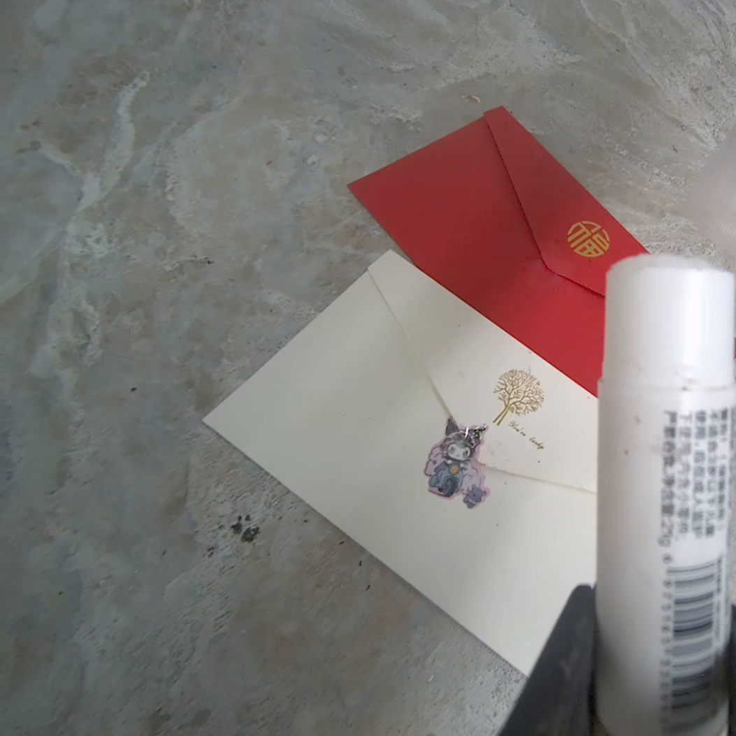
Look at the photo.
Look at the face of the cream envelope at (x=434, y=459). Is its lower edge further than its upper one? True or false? False.
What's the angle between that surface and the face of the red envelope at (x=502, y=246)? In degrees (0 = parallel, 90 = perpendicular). 2°.
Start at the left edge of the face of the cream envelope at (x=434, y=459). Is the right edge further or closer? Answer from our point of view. Closer.
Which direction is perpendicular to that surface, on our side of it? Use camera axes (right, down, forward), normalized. x=-0.29, y=-0.36, z=-0.89
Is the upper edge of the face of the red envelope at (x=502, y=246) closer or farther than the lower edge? Farther.
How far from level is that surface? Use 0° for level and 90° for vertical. 1°.
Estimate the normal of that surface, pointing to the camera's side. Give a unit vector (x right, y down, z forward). x=-0.30, y=-0.38, z=-0.87
